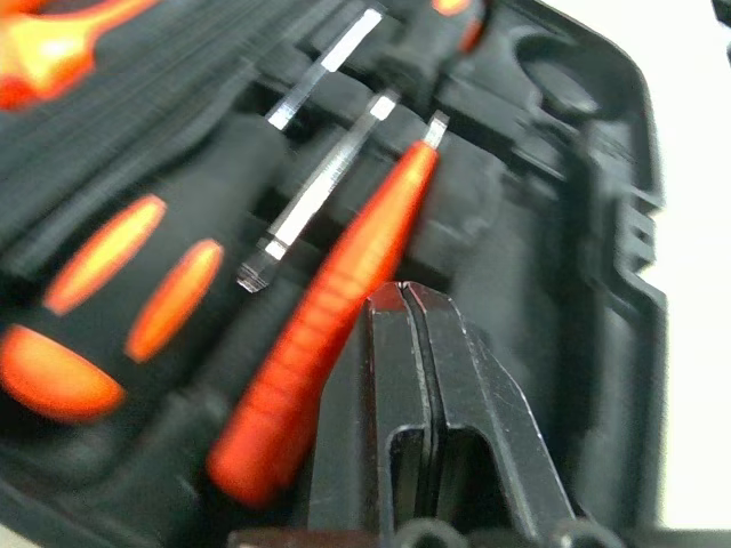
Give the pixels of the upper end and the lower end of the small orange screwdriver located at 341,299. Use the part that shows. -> 449,117 and 225,492
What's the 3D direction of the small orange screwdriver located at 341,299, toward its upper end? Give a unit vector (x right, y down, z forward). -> [0.43, -0.73, 0.53]
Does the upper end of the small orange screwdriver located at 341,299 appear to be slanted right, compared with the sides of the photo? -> yes
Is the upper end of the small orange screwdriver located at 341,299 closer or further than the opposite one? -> further
